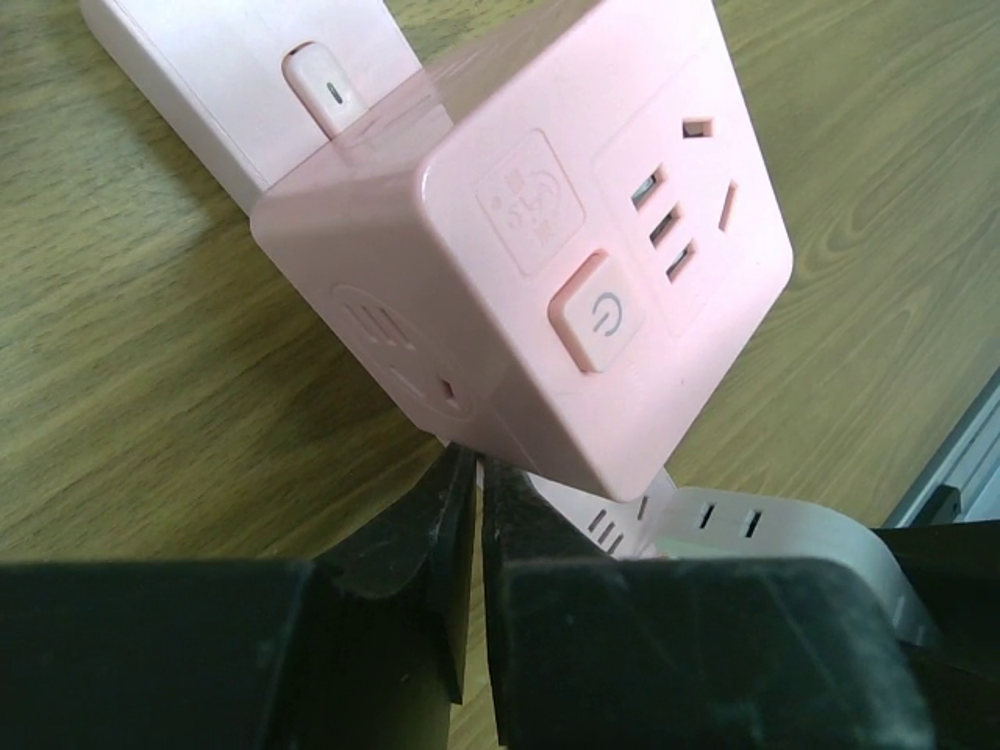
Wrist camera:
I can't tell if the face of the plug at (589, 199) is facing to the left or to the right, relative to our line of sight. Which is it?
right

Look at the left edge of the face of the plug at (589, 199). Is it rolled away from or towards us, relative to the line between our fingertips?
towards

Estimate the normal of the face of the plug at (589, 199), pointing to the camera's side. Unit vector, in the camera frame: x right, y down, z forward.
[0.55, 0.12, -0.83]

